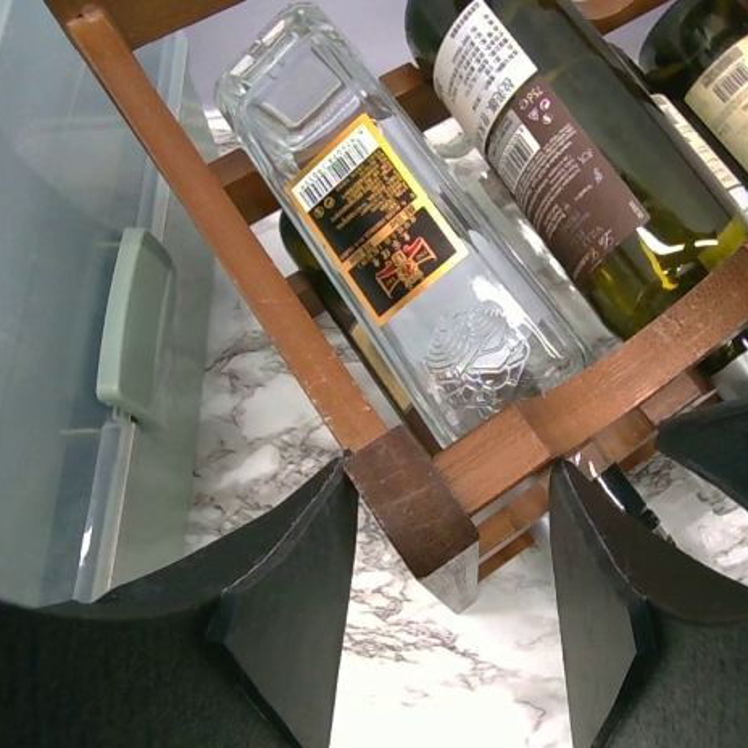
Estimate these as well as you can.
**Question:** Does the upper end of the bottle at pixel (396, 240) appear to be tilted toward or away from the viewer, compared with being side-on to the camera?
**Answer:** away

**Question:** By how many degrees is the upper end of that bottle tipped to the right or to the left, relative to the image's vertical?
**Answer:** 34° left

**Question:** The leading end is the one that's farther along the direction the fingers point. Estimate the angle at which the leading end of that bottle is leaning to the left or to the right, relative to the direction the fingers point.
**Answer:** 37° left

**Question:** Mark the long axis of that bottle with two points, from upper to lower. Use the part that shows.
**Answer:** (254, 33) and (515, 414)

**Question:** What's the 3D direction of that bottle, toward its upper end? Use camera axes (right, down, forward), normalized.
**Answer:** x=-0.51, y=-0.81, z=0.30

